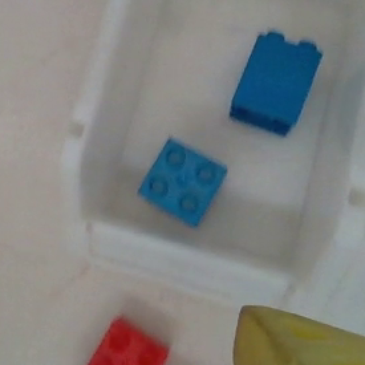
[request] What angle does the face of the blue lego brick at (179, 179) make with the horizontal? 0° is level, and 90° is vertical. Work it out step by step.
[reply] Normal (right, down, forward): x=0.02, y=-0.07, z=-1.00
Up: x=-0.04, y=-0.12, z=-0.99
Result: 5 degrees.
